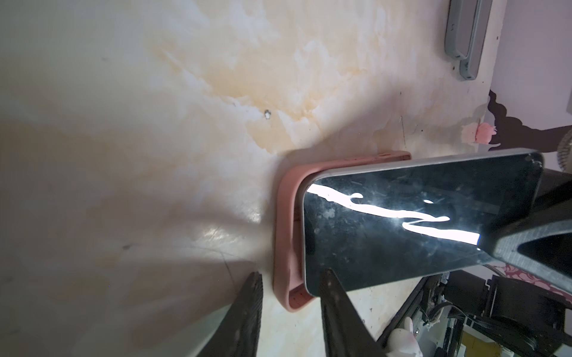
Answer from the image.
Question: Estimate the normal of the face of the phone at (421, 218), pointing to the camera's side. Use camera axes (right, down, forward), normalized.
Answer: x=0.16, y=0.30, z=-0.94

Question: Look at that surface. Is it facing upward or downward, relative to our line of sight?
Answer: Downward

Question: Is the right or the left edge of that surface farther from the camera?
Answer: The right edge

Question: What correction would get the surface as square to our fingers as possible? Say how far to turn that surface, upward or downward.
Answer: Turn it downward by 11°

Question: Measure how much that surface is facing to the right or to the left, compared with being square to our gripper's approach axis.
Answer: To the right by 10°

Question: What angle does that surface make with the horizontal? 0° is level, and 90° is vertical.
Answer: 30°

